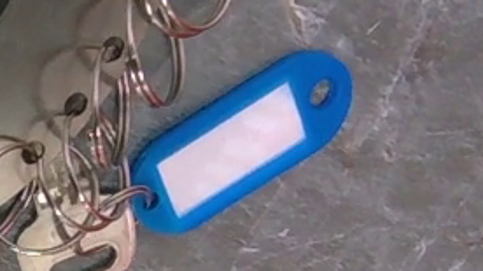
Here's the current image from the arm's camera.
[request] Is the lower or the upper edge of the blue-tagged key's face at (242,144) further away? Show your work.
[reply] Normal (right, down, forward): (0.60, 0.20, -0.78)
Result: lower
